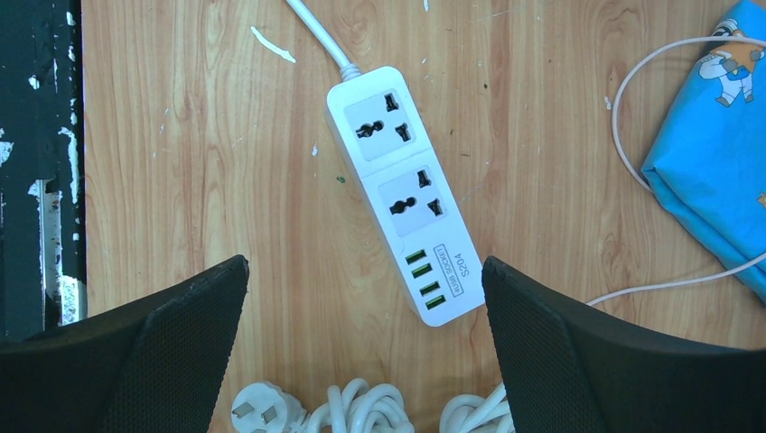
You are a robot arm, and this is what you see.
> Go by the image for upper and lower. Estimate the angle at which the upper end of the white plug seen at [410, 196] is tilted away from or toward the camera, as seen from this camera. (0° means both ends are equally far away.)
6 deg toward the camera
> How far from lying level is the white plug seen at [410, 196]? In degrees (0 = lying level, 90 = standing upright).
0 deg
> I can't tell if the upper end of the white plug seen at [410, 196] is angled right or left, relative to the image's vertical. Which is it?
left
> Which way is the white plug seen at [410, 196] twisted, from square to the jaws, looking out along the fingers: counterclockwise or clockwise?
counterclockwise
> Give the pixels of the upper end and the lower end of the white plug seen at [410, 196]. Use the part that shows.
[357, 75] and [462, 317]
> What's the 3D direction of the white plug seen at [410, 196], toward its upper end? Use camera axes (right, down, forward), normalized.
(-0.40, -0.91, -0.12)
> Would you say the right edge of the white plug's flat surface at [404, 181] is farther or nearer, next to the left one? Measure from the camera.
farther
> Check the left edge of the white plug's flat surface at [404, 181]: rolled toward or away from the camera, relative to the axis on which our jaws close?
toward the camera
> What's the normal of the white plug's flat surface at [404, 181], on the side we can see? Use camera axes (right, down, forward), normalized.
(0.17, 0.05, -0.98)
